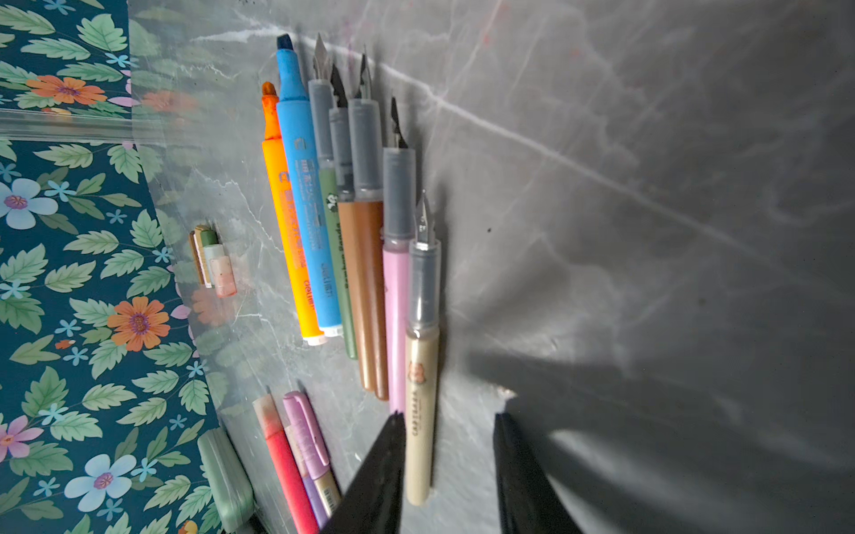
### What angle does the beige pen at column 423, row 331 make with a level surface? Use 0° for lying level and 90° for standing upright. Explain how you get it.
Ends: upper column 427, row 190; lower column 418, row 505
Axis, lower to upper (right, down, forward): [0.03, -0.94, -0.34]
Up: [-0.70, 0.23, -0.67]
Result: 1°

